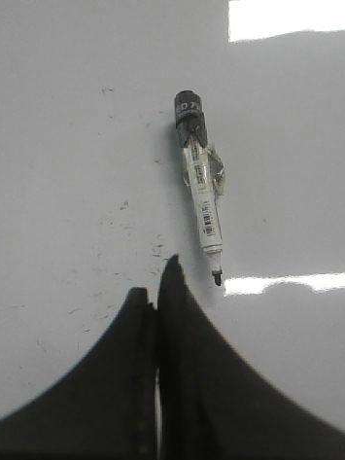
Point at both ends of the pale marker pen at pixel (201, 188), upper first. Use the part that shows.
(185, 90) and (218, 285)

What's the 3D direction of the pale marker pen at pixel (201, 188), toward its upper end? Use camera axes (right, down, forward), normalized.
x=-0.15, y=-0.98, z=0.13

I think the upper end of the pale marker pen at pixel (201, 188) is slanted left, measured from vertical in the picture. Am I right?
Yes

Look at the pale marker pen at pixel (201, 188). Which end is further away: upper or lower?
Upper

